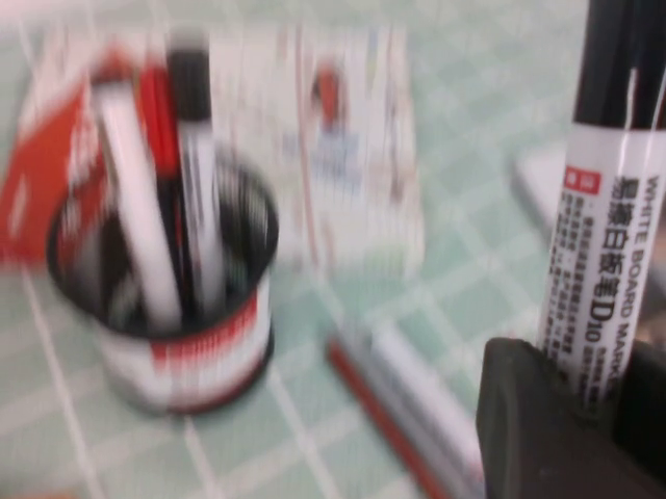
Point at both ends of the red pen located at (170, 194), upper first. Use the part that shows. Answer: (150, 64) and (189, 316)
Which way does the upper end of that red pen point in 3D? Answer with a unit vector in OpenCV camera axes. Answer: (-0.04, -0.92, -0.38)
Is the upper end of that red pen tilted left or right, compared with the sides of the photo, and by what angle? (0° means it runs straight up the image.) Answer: 9° left
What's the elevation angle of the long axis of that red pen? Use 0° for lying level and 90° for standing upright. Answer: 58°
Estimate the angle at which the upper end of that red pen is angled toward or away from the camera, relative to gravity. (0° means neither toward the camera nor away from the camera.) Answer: 32° away
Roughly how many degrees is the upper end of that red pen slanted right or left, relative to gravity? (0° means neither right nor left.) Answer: 5° right
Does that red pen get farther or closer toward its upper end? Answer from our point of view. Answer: Closer
